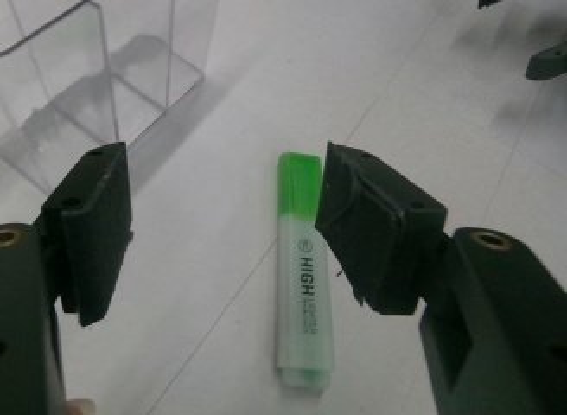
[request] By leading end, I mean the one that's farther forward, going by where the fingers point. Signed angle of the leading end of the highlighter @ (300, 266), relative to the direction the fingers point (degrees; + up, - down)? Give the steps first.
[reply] Ends: upper (296, 152); lower (305, 390)
Axis, lower to upper (right, down, forward): [-0.02, -0.90, 0.44]
Fingers: [-0.21, -0.30, 0.93]
Result: 46
